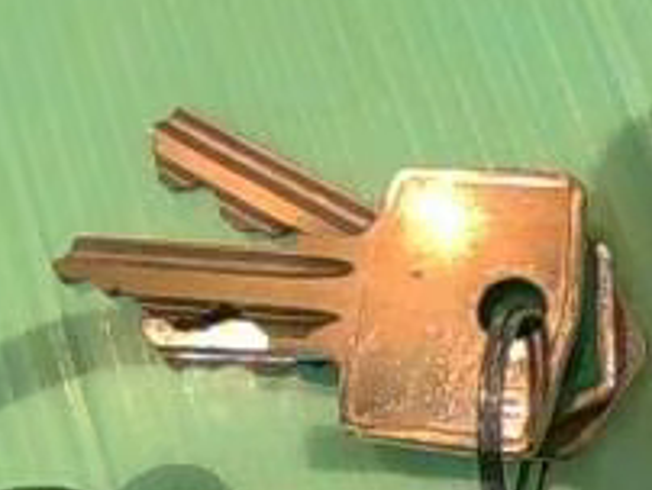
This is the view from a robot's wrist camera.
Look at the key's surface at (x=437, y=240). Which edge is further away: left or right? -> Left
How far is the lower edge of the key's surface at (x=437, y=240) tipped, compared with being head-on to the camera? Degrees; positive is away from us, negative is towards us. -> -27
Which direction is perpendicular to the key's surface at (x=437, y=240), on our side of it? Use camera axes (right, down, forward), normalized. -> x=-0.33, y=-0.43, z=-0.84
